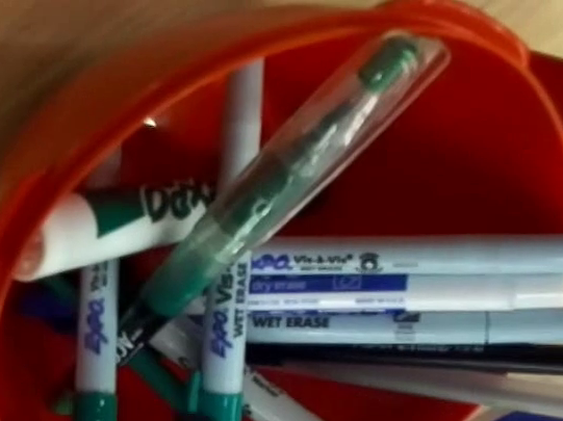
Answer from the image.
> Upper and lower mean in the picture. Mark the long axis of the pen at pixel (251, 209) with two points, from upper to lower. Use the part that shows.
(427, 32) and (109, 351)
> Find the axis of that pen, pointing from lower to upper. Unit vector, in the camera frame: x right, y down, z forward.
x=0.64, y=-0.66, z=-0.39
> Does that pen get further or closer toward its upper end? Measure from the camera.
closer
